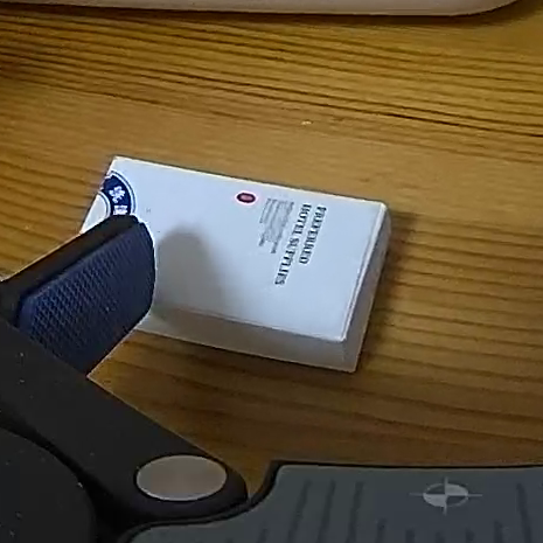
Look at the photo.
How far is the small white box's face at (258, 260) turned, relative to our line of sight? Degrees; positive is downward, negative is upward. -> -31
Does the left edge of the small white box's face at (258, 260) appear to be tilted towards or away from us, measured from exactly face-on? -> away from us
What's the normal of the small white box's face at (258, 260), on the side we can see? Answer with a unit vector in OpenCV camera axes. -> (-0.19, -0.49, -0.85)
